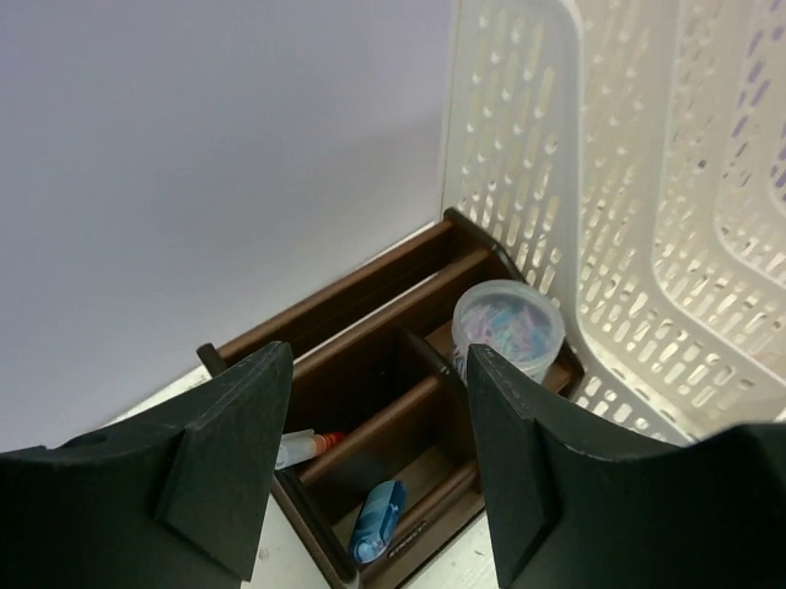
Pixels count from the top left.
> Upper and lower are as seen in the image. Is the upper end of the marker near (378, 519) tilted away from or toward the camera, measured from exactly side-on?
away
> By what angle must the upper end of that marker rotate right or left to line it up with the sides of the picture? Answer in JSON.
{"turn": "left", "degrees": 23}
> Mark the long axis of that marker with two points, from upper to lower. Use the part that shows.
(396, 479) and (360, 563)
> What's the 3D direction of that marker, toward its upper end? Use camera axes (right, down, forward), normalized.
[0.19, -0.04, 0.98]
